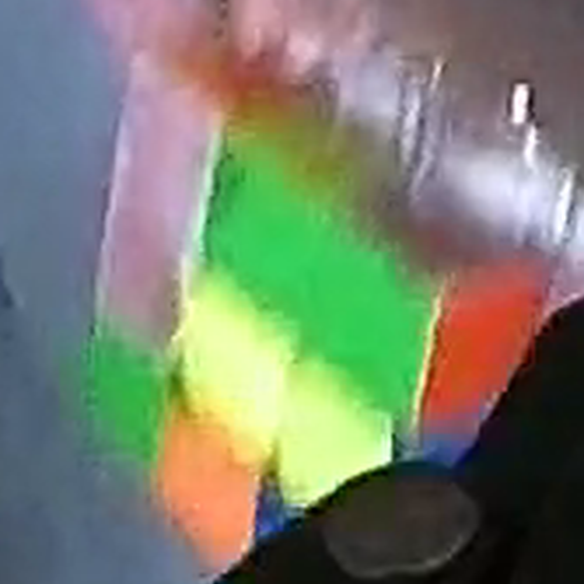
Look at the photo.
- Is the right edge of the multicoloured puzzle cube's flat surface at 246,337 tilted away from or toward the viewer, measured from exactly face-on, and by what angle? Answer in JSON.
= {"direction": "toward", "degrees": 52}
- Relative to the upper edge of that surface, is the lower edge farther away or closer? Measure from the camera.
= Farther away
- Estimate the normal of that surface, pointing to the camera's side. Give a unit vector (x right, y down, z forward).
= [-0.76, 0.20, -0.62]
